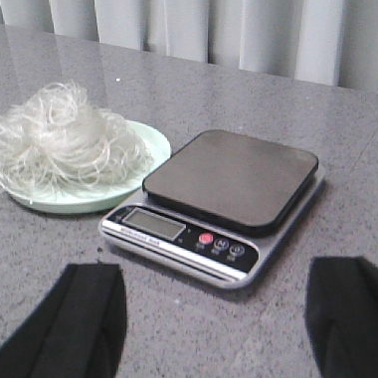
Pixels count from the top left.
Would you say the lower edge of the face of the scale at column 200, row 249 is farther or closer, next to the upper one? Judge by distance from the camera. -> closer
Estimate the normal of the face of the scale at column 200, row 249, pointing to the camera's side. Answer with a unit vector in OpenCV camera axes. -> x=-0.08, y=-0.77, z=-0.64
